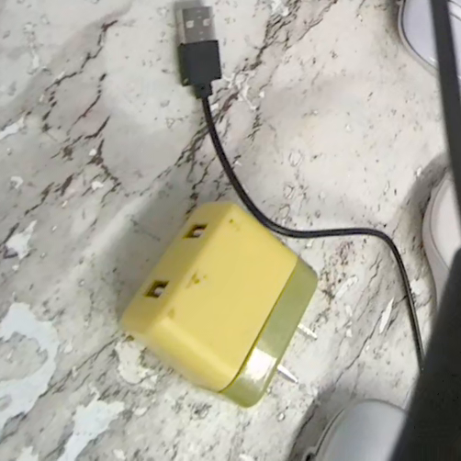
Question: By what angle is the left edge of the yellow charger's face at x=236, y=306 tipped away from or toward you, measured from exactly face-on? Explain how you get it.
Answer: Normal (right, down, forward): [0.48, 0.00, -0.88]
Result: toward by 29°

